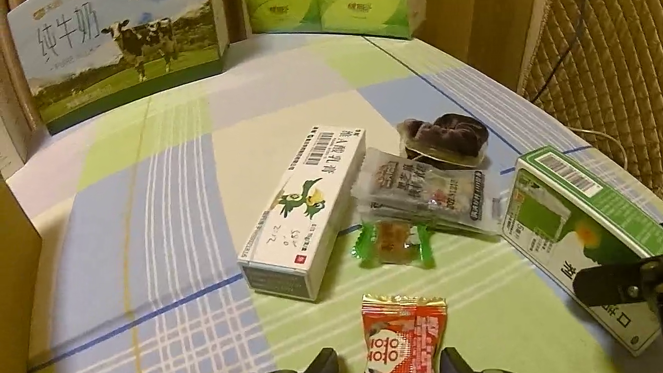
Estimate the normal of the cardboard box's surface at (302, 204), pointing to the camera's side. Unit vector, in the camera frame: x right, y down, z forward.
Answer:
[-0.08, -0.77, -0.64]
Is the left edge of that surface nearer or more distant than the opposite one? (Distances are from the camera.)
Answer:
more distant
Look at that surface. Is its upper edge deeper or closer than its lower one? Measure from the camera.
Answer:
deeper
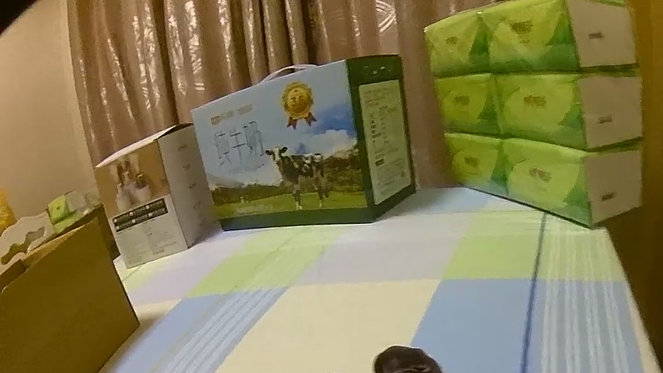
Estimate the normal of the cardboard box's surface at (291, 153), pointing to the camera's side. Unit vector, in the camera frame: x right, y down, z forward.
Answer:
[-0.56, 0.28, -0.78]
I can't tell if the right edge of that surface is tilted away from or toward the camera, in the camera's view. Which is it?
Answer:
toward
